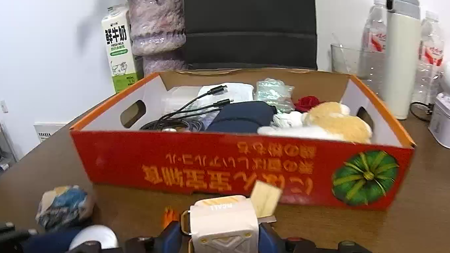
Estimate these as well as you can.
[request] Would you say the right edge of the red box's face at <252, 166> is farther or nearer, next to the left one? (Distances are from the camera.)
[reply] nearer
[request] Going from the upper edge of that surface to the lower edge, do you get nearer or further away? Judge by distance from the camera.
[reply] further away
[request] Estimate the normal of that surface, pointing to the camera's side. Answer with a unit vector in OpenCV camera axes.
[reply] [-0.20, 0.49, -0.85]
